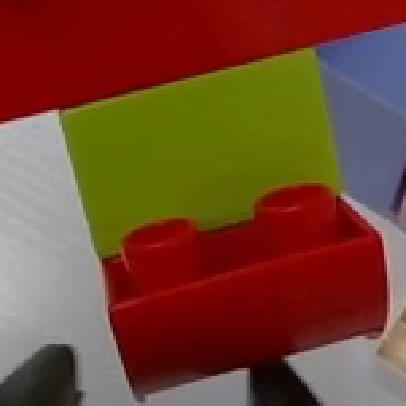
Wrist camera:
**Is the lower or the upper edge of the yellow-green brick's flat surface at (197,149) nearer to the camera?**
the upper edge

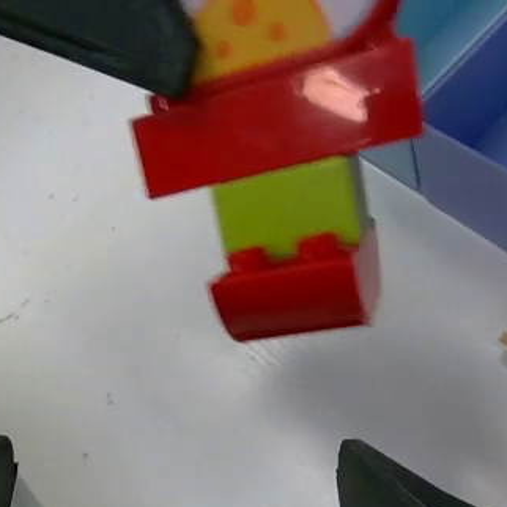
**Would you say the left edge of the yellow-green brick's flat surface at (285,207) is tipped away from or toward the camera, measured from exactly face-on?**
away from the camera

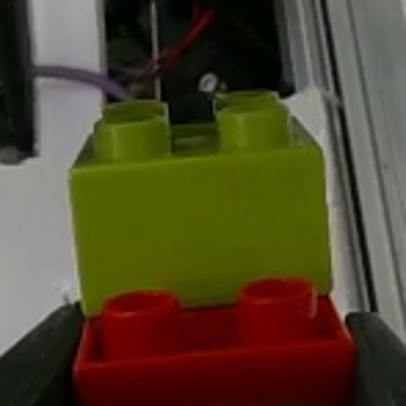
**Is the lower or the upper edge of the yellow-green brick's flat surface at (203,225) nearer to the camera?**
the upper edge

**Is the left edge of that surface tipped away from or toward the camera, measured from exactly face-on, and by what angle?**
toward the camera by 1°

